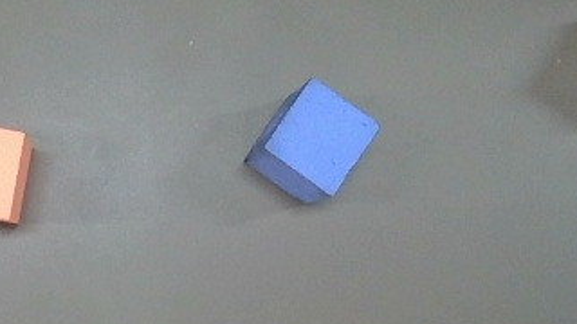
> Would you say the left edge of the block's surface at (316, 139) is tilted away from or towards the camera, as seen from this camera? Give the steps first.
Normal (right, down, forward): (0.27, -0.15, -0.95)
Result: towards
